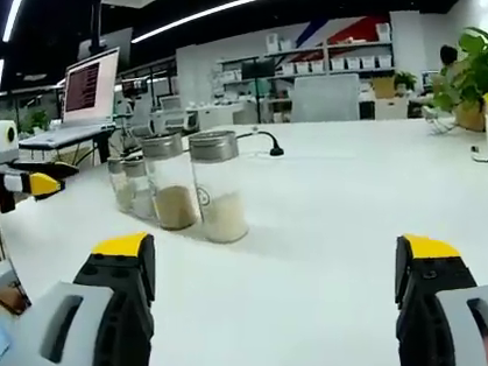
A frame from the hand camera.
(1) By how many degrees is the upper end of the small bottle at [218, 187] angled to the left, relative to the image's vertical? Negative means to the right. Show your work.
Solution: Ends: upper [212, 131]; lower [225, 242]
Result: 7
